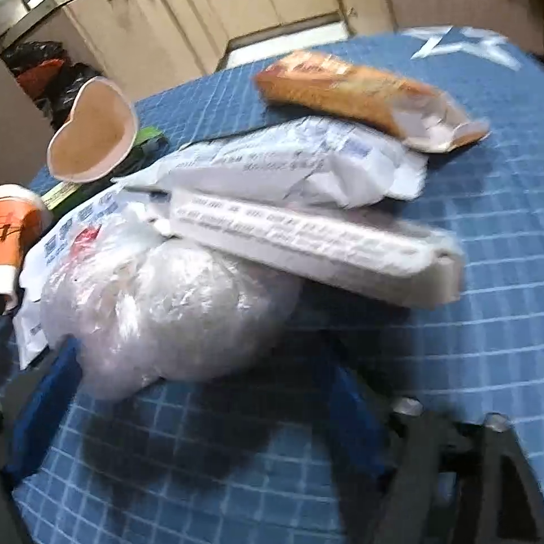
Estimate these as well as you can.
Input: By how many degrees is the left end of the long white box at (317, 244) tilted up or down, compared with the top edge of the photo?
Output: Up by 14°
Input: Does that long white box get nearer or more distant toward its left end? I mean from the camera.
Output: More distant
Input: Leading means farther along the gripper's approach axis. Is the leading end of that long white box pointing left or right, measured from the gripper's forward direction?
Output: Left
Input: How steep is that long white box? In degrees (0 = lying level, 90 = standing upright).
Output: 0°
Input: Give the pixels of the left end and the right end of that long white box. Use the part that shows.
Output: (167, 209) and (462, 284)
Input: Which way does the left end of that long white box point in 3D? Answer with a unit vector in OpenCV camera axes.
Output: x=-0.83, y=-0.27, z=0.50
